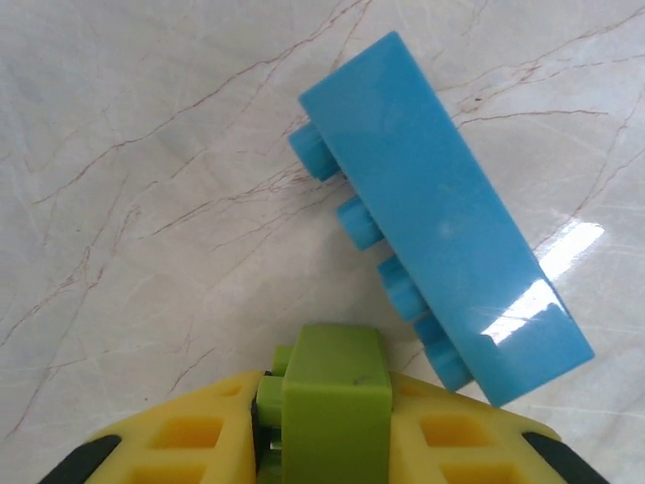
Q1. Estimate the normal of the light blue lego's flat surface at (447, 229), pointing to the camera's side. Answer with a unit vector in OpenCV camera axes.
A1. [-0.09, 0.11, -0.99]

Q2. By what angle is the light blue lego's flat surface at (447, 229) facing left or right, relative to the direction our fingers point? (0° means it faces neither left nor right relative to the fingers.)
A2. Left by 6°.

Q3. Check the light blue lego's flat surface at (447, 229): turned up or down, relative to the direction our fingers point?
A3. Up.

